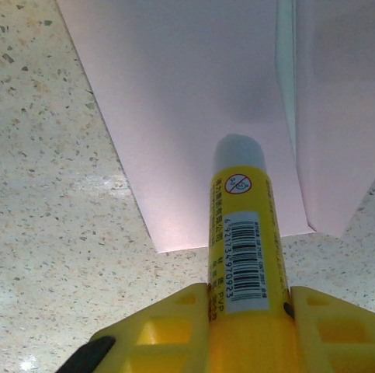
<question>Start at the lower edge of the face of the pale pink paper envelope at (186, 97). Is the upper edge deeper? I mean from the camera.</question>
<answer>No</answer>
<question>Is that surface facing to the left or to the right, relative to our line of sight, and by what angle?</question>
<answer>To the left by 9 degrees</answer>
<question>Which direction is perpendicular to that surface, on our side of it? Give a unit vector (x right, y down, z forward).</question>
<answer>(-0.14, 0.52, -0.85)</answer>
